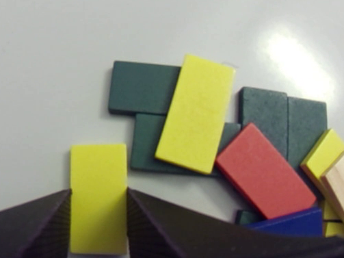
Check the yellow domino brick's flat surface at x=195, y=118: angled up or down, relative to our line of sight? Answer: up
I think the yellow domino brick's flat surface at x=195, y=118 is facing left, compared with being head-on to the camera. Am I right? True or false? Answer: false
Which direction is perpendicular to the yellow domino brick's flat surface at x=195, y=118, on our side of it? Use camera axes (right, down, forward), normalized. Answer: (0.13, -0.17, -0.98)
